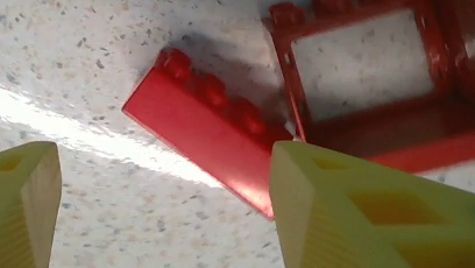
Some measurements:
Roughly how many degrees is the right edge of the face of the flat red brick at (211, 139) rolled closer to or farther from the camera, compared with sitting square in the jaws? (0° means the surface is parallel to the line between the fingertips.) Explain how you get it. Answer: Normal (right, down, forward): [0.05, 0.37, -0.93]
Line between the fingertips: [0.99, -0.03, 0.15]
Result: Closer by 6°
